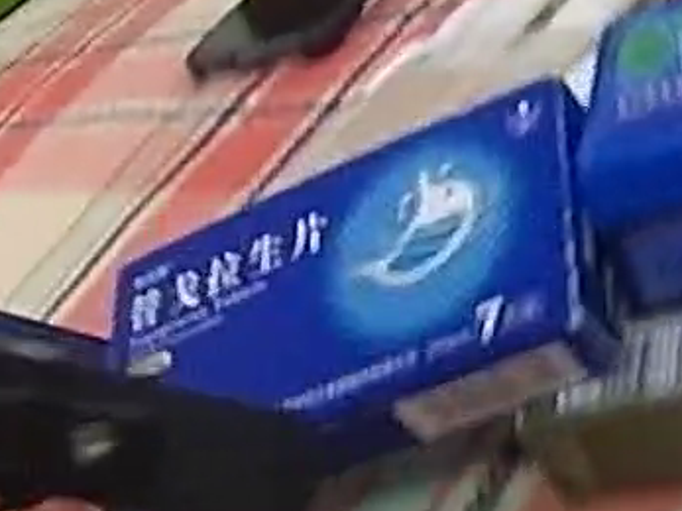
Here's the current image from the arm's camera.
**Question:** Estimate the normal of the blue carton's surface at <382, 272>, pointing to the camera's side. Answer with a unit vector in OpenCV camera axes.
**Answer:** x=-0.51, y=-0.59, z=-0.63

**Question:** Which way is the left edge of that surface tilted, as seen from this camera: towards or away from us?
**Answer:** Away from us

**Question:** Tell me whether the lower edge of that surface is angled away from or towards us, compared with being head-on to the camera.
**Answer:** Towards us

